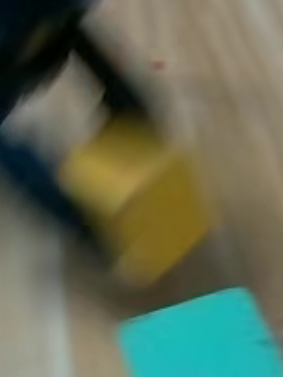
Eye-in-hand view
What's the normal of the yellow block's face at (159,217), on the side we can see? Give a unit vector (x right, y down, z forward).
[0.63, 0.25, -0.74]
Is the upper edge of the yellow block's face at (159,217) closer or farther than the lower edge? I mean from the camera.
closer
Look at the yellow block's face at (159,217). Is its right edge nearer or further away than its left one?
further away
